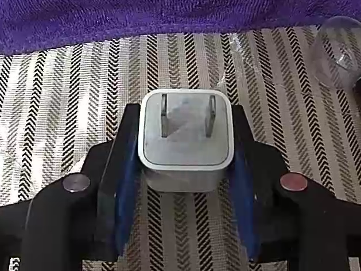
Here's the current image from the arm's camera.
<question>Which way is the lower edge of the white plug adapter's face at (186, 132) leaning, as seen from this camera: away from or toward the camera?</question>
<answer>Toward.</answer>
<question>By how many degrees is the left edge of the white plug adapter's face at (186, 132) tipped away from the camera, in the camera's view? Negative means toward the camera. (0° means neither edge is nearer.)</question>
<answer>-1</answer>
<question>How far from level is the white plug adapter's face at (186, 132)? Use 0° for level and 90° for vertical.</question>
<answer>3°.</answer>
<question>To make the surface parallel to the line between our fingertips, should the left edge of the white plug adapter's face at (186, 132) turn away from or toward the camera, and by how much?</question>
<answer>0°.</answer>
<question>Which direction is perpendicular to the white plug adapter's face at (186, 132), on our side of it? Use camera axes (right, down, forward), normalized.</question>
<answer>[0.00, -0.39, -0.92]</answer>
